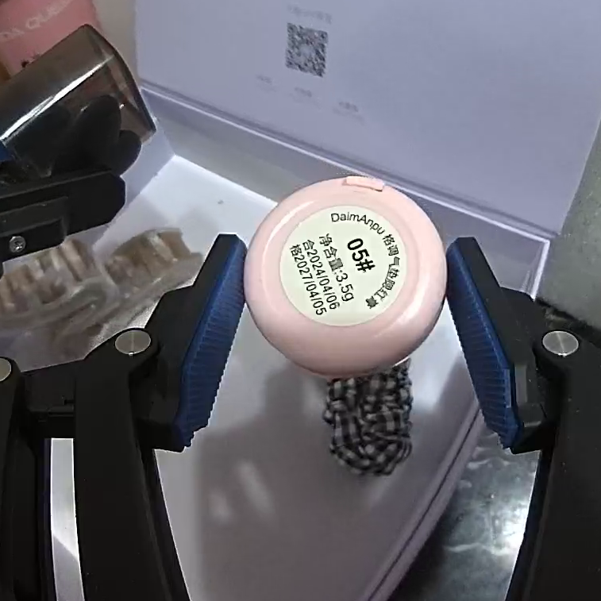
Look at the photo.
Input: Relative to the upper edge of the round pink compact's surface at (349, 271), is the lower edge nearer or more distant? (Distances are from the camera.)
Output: nearer
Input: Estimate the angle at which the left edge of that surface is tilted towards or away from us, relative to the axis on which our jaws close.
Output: 8 degrees away
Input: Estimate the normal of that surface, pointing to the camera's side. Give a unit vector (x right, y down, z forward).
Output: [-0.22, -0.24, -0.94]
